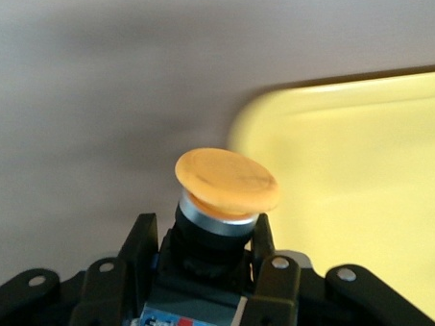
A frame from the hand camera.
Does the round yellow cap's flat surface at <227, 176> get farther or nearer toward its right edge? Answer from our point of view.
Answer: farther
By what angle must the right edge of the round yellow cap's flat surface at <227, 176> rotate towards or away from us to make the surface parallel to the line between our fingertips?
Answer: turn it towards us by 12 degrees
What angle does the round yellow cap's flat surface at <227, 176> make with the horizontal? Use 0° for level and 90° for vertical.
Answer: 85 degrees
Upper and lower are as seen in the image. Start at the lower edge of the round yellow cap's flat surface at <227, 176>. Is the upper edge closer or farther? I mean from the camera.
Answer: farther
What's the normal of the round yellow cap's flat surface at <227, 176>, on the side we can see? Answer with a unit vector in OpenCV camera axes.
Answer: [0.19, -0.84, -0.52]
